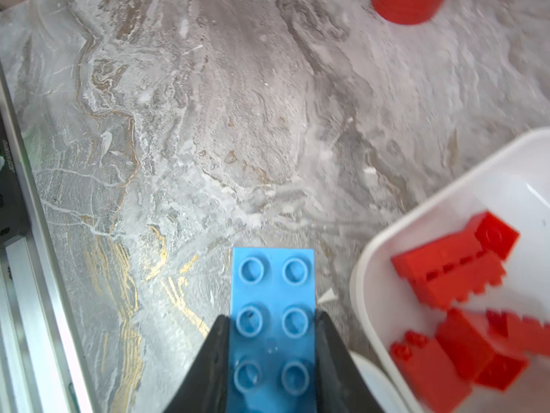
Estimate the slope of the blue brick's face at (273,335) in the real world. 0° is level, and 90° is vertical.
3 degrees.
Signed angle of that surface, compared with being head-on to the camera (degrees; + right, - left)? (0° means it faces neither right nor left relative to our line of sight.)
0
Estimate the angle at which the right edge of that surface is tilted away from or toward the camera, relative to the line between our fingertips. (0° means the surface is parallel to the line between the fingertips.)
1 degree toward the camera.
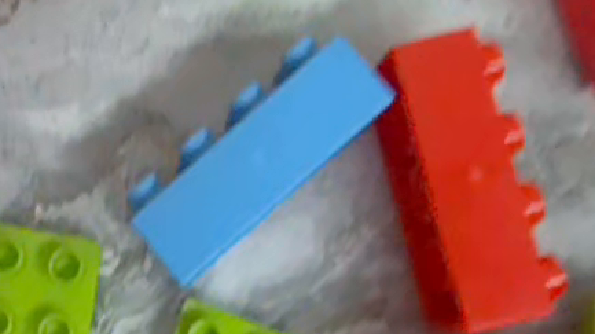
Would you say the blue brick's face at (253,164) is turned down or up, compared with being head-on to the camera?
Up.
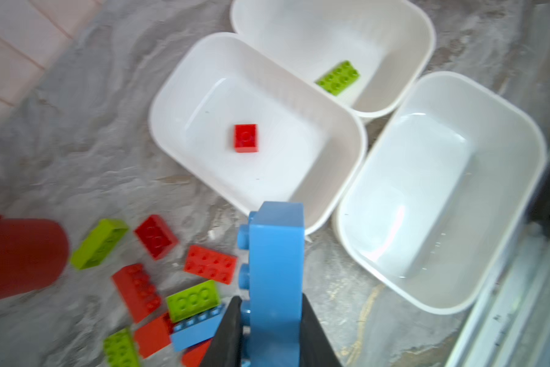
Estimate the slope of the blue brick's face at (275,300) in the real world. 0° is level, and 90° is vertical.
22 degrees.
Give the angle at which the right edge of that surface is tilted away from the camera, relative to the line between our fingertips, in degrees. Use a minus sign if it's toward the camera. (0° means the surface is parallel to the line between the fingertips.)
-8
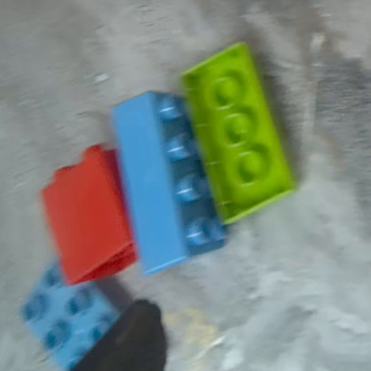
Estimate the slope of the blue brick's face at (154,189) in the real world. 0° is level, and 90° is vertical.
1 degree.
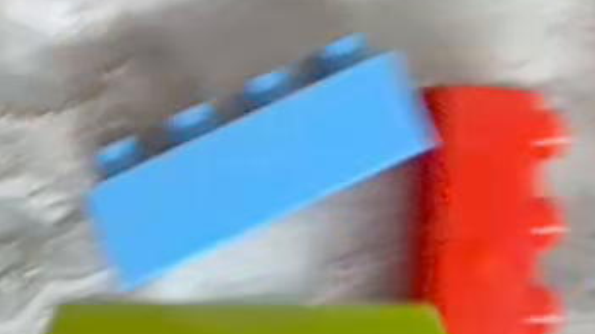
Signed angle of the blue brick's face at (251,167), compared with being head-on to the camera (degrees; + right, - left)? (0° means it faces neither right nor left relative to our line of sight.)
4
